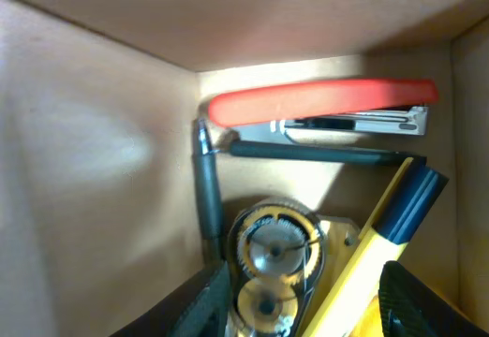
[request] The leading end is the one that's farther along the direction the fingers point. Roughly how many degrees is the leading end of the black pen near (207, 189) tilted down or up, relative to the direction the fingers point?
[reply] Up by 72 degrees.
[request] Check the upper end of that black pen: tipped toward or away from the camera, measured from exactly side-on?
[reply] Toward.
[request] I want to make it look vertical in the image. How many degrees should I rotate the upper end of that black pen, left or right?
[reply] Turn it right by 6 degrees.
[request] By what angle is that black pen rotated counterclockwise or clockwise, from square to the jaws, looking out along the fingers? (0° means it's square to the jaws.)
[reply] Counterclockwise by 4 degrees.
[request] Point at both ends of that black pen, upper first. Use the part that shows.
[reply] (200, 118) and (214, 261)
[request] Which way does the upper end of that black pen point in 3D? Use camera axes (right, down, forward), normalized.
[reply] x=-0.08, y=-0.99, z=-0.12
